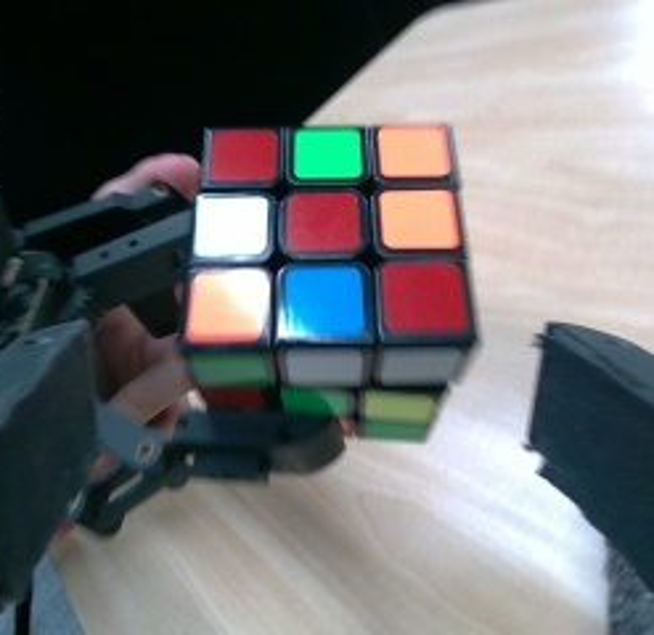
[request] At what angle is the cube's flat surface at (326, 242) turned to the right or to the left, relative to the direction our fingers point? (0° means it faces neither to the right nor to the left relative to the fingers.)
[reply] 4° to the left
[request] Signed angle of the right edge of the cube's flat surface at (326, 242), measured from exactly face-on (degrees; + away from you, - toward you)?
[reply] 3
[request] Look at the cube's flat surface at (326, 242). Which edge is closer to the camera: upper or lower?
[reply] the lower edge
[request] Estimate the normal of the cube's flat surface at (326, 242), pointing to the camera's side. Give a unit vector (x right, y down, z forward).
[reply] x=0.05, y=-0.44, z=-0.90
